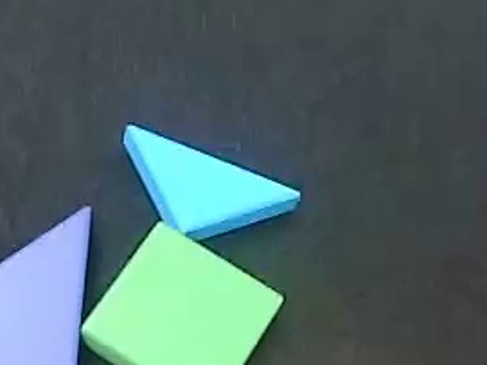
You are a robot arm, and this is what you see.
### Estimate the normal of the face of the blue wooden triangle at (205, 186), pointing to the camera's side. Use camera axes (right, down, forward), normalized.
x=0.24, y=-0.52, z=-0.82

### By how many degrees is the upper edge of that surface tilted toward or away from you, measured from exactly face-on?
Away from me by 32 degrees

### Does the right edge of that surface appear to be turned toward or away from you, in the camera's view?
Away from me

